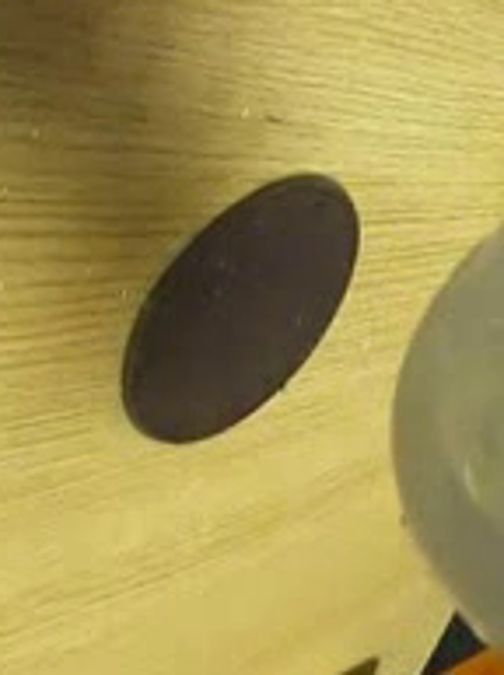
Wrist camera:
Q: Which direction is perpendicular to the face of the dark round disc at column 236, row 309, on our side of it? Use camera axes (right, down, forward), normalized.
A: (0.70, 0.54, -0.46)
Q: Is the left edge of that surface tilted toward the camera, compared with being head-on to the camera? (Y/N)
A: Y
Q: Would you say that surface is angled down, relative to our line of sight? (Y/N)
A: Y
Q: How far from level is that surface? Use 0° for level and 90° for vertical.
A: 1 deg
